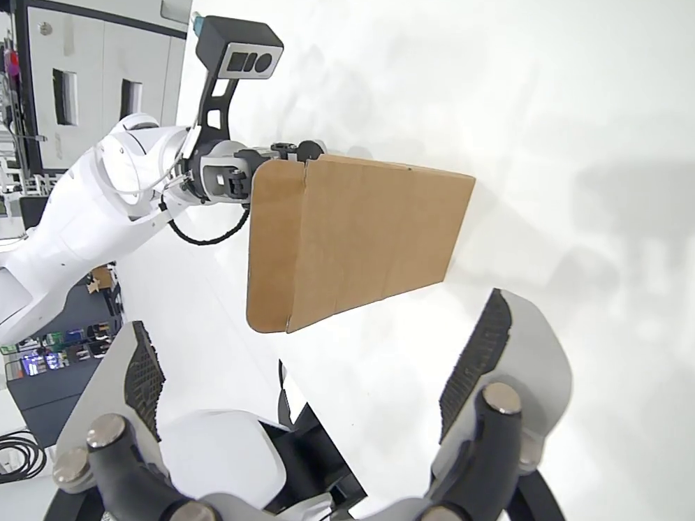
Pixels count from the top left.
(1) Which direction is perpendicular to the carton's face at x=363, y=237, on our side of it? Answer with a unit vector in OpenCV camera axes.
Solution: x=0.71, y=0.33, z=-0.62
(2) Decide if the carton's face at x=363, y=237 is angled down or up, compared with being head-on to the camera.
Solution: Down
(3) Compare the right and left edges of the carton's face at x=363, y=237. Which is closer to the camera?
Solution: The left edge
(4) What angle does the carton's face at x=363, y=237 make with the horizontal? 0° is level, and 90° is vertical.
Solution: 88°
